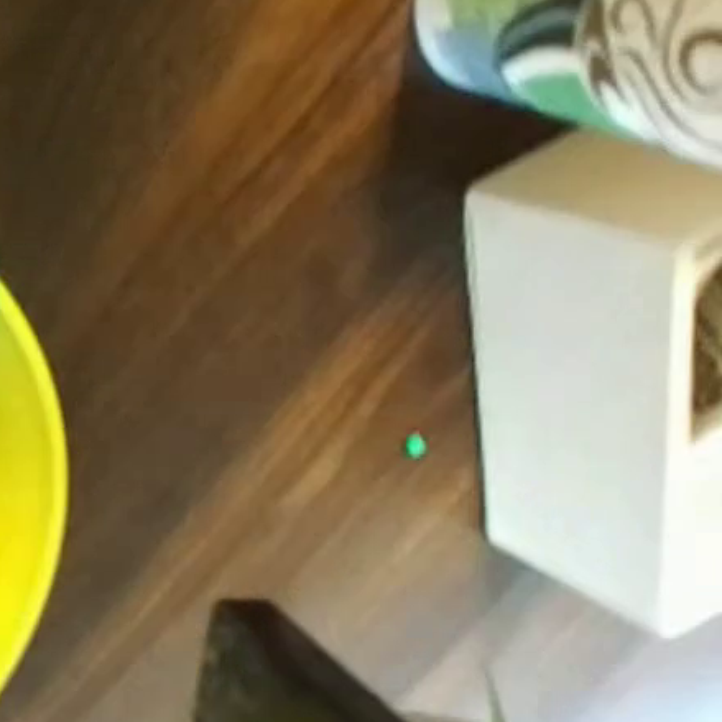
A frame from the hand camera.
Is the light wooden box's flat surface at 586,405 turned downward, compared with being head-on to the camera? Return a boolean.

true

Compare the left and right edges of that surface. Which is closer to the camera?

the right edge

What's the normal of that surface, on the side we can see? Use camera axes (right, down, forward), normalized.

(-0.76, 0.47, -0.45)

